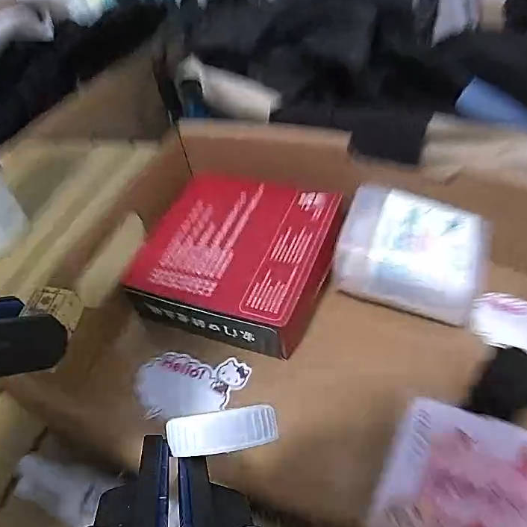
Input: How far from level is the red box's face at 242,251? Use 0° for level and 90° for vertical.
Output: 1°.
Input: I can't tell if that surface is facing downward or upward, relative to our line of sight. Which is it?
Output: Up.
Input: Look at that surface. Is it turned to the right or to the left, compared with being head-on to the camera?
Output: Left.
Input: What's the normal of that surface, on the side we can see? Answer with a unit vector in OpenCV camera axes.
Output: (-0.14, -0.65, -0.74)
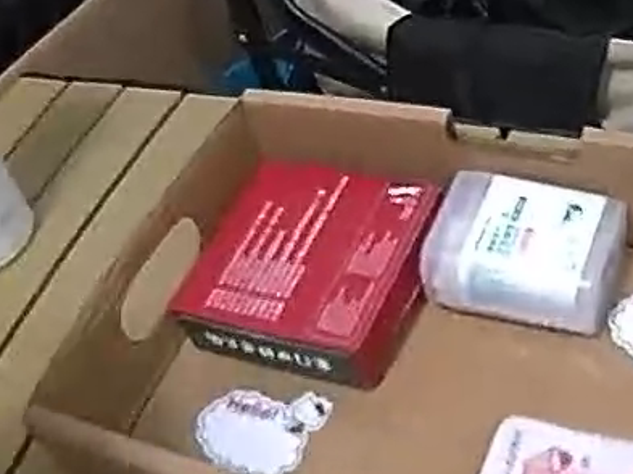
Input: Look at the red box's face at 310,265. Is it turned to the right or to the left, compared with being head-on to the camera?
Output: Left.
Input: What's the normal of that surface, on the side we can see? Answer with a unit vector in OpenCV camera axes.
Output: (-0.28, -0.64, -0.71)
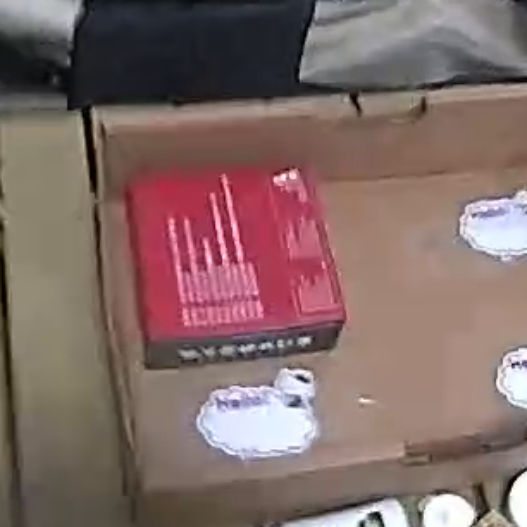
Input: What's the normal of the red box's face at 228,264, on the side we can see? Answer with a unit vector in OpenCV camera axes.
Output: (0.13, -0.52, -0.84)
